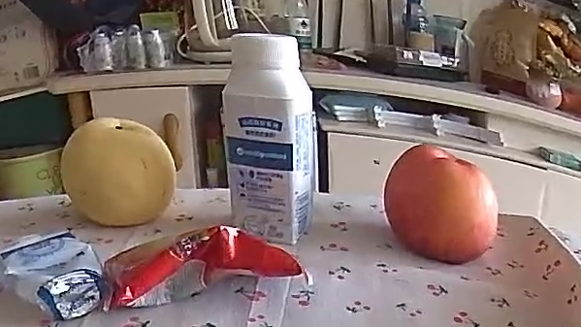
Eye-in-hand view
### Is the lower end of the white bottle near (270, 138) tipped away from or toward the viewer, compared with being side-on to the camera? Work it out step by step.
Ends: lower (275, 245); upper (261, 34)
Axis, upper to lower (right, down, forward): x=-0.01, y=0.98, z=0.20
Result: away from the viewer

